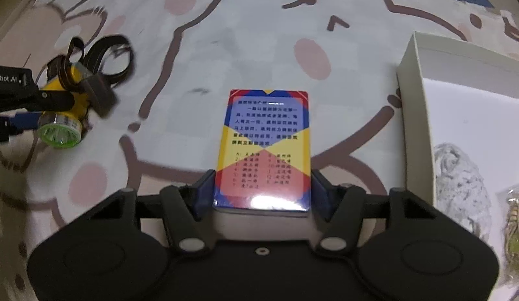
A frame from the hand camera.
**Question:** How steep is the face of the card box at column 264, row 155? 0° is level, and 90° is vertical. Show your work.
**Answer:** Normal (right, down, forward): (-0.09, -0.31, -0.95)
Up: (-0.07, -0.30, -0.95)
Result: 1 deg.

